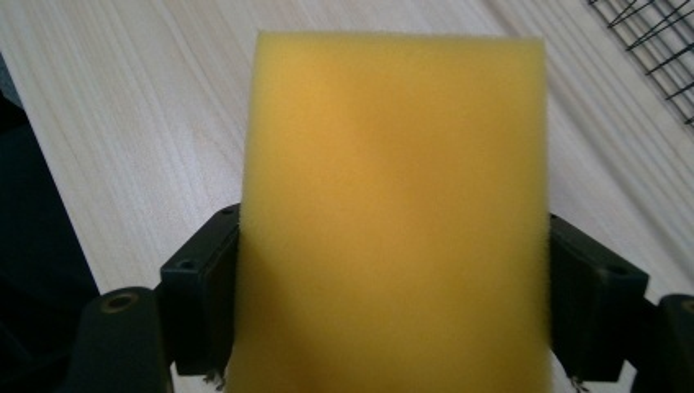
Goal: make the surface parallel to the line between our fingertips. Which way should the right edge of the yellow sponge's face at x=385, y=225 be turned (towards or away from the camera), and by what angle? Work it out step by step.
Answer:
Normal (right, down, forward): (-0.05, -0.04, -1.00)
Line between the fingertips: (1.00, 0.01, 0.01)
Result: turn it away from the camera by 3°
